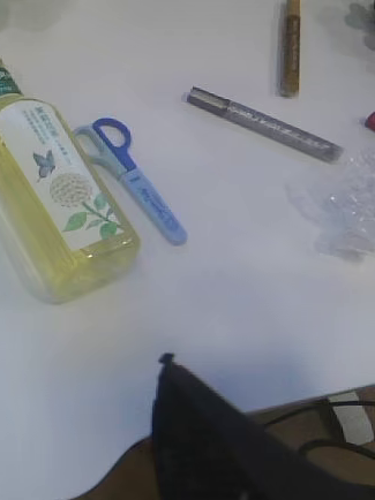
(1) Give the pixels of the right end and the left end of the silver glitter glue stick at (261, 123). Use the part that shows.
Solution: (339, 156) and (189, 93)
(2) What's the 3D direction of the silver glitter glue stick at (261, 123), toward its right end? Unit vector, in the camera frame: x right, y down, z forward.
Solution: [0.89, 0.44, 0.13]
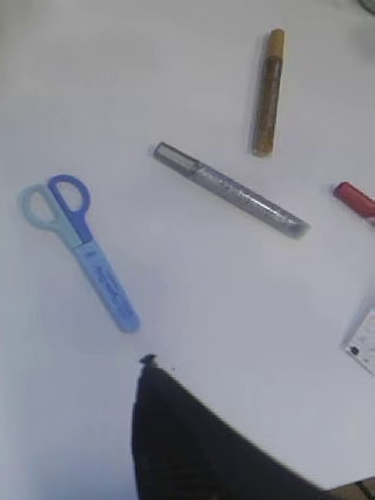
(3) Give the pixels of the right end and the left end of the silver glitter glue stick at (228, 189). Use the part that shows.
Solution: (305, 233) and (156, 148)
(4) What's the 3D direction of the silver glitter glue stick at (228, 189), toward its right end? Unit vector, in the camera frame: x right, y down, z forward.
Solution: [0.82, 0.50, 0.27]
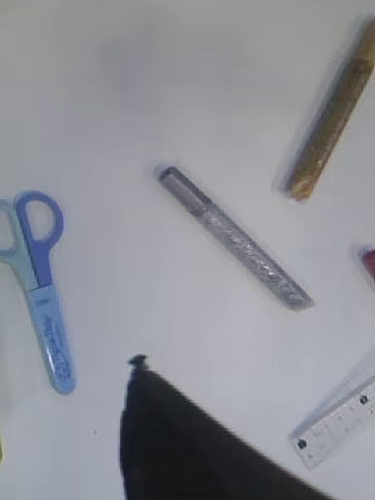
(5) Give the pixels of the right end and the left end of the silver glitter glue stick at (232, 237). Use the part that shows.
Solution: (305, 310) and (165, 170)
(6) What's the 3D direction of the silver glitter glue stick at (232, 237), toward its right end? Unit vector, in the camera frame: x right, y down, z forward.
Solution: [0.62, 0.65, 0.44]
